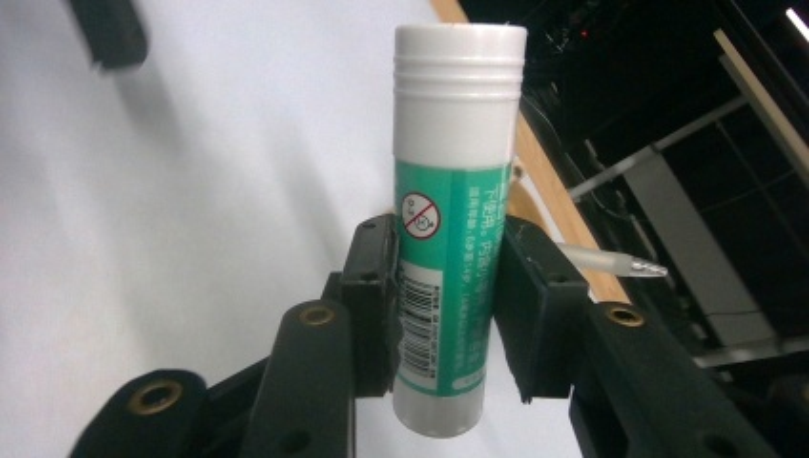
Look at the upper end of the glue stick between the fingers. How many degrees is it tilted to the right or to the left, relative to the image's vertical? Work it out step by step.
Ends: upper (462, 25); lower (437, 436)
Result: 3° right
